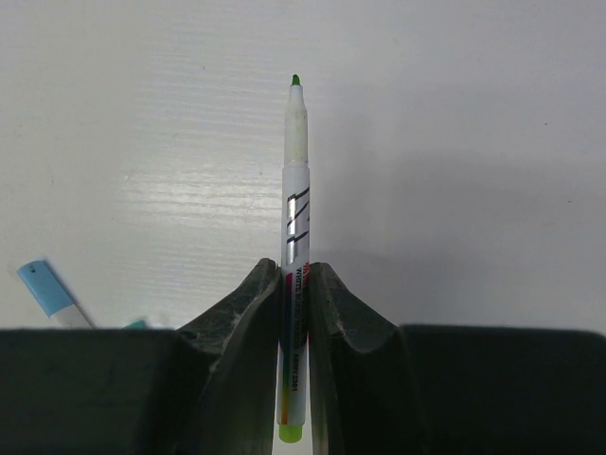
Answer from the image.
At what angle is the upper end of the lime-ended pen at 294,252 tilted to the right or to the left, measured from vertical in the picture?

1 degree to the right

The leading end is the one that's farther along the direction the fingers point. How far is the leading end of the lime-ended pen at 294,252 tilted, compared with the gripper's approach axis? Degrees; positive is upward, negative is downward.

32

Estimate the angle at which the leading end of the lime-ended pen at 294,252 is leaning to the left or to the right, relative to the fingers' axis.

0 degrees

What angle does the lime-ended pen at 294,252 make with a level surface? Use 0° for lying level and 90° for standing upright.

10 degrees

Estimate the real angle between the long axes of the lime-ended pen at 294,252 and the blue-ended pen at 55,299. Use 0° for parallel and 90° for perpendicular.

41 degrees

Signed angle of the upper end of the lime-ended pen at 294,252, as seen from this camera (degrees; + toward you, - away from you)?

-4

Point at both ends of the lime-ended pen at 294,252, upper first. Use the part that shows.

296,75 and 292,442

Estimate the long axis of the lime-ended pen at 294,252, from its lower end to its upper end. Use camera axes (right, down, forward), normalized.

(0.01, -0.99, 0.13)

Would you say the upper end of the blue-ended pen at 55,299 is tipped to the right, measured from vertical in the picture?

no

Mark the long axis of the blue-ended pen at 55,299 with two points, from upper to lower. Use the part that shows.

26,264 and 82,333

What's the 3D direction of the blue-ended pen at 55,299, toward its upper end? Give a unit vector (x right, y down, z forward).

(-0.64, -0.76, 0.01)

